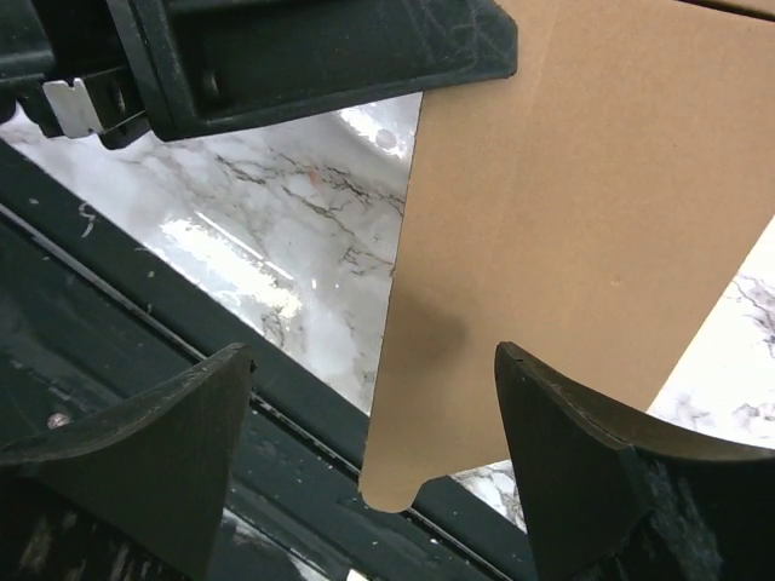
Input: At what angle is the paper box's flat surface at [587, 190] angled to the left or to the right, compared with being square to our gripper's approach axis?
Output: right by 1 degree
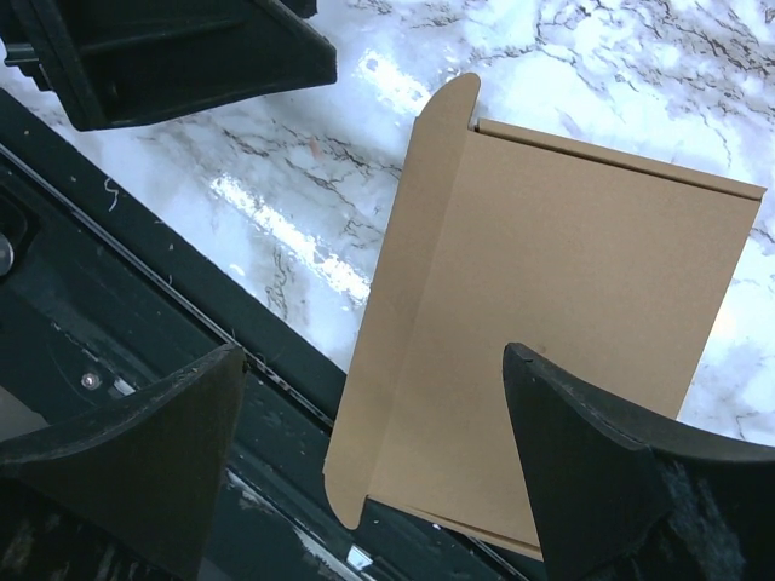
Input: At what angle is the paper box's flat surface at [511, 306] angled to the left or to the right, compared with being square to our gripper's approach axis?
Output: left by 12 degrees
